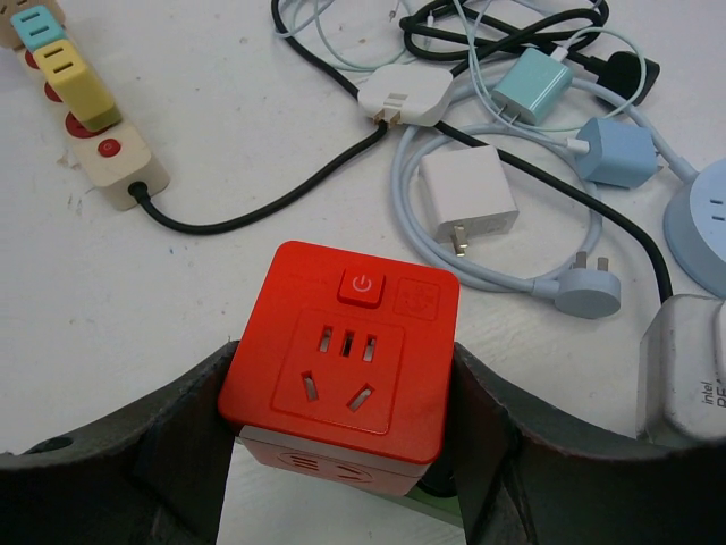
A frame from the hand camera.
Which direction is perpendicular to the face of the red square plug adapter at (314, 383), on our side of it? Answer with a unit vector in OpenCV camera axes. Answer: (0.00, -0.44, -0.90)
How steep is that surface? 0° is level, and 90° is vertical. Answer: 3°.
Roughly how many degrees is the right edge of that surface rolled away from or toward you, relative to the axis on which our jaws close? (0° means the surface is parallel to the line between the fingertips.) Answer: 0°.
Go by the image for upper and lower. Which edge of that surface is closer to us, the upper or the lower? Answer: The lower edge.
